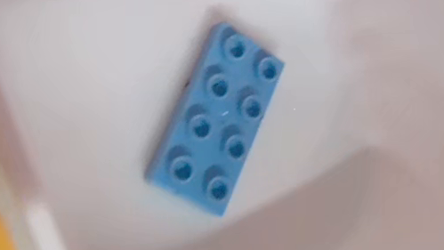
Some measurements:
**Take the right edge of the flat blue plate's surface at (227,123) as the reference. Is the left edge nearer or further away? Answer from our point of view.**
Nearer

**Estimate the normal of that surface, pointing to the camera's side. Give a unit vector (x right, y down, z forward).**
(0.44, -0.03, -0.90)

